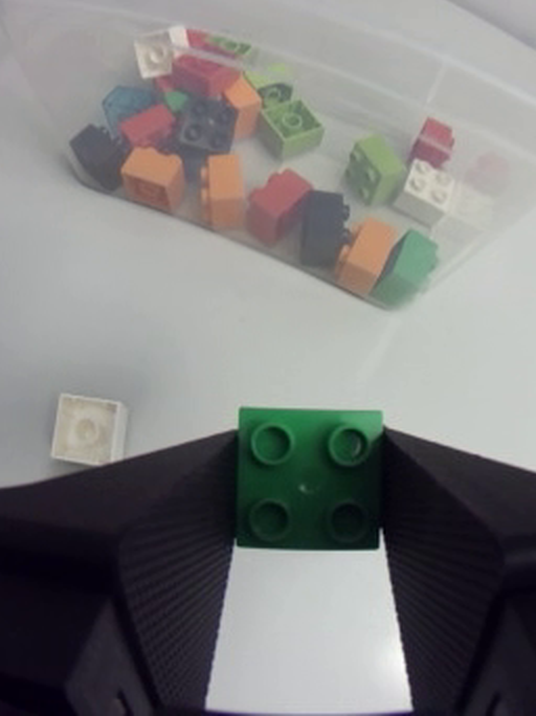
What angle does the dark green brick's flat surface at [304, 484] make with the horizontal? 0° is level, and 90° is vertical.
17 degrees
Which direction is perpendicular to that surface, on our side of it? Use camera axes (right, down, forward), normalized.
[-0.09, -0.07, -0.99]
